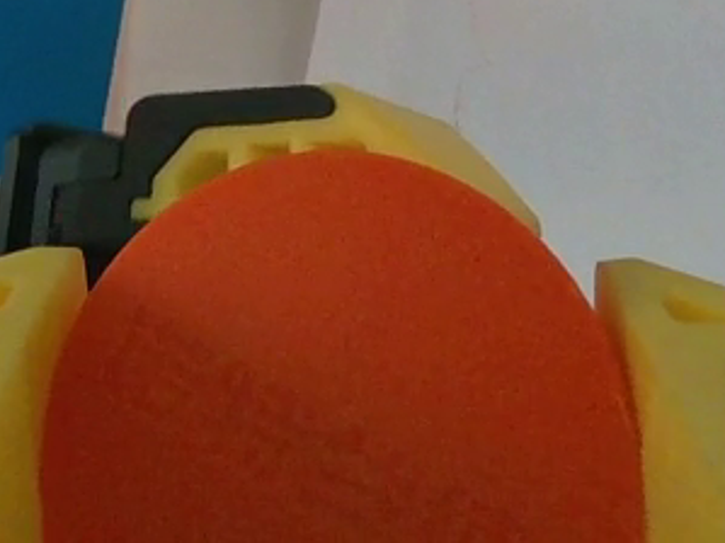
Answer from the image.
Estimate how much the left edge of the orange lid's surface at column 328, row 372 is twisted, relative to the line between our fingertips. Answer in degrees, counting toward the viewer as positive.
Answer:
0
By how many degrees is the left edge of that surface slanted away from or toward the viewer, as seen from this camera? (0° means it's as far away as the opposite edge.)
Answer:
0°.
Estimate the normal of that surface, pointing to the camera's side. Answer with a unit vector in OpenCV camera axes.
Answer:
[0.03, -0.09, -1.00]
